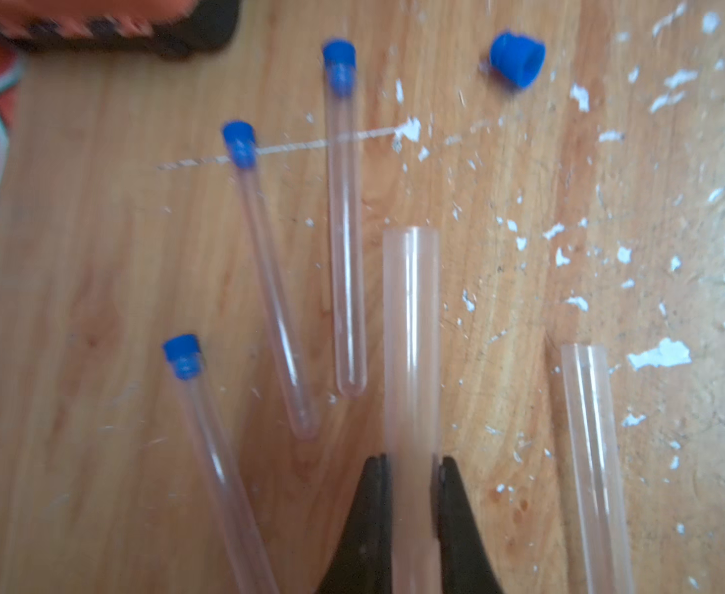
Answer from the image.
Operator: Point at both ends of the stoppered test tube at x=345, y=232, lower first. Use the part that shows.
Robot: x=351, y=397 and x=338, y=39
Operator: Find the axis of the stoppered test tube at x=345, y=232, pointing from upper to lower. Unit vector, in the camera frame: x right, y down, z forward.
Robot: x=0.04, y=0.99, z=-0.09
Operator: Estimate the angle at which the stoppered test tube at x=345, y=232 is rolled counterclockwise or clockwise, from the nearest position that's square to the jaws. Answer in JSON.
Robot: {"direction": "counterclockwise", "degrees": 4}
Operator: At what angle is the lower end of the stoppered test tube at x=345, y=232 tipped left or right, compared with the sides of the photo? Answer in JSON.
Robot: {"direction": "right", "degrees": 2}
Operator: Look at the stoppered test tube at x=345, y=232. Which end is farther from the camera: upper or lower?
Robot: upper
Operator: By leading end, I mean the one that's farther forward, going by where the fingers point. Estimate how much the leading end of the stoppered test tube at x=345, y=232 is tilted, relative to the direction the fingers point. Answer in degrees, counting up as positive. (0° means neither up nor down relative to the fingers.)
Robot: 57
